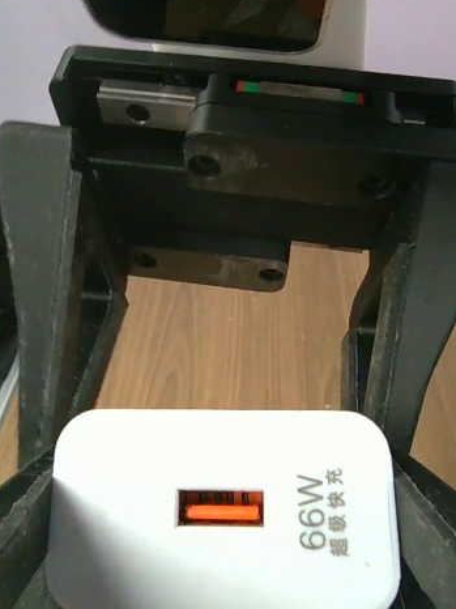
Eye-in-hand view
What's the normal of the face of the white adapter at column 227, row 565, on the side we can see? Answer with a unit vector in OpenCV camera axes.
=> [-0.03, -0.25, -0.97]
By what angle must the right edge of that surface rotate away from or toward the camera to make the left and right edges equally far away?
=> turn it away from the camera by 2°
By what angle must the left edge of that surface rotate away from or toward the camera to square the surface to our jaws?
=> turn it toward the camera by 2°
